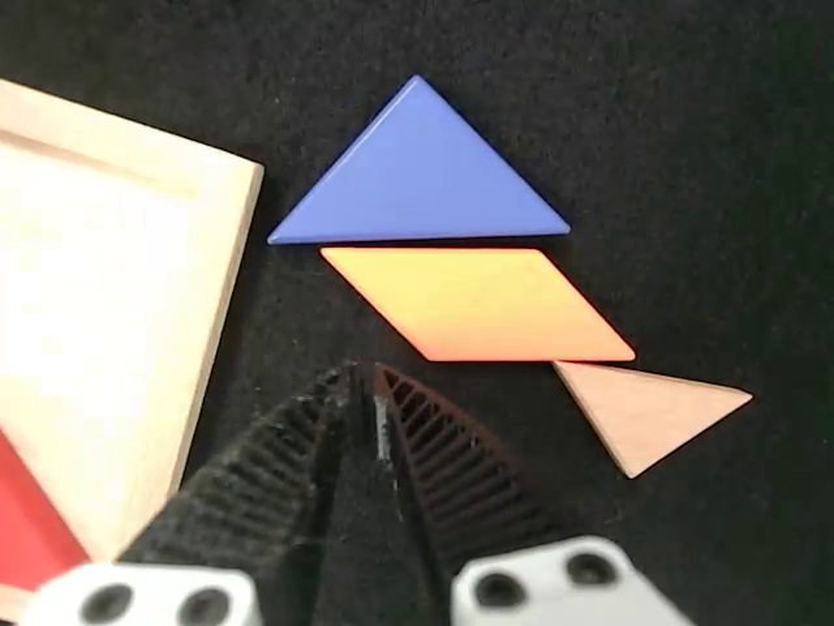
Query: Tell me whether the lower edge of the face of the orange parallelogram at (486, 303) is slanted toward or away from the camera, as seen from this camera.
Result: Away.
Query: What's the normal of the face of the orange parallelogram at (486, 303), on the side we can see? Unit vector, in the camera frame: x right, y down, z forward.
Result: (0.06, 0.17, -0.98)
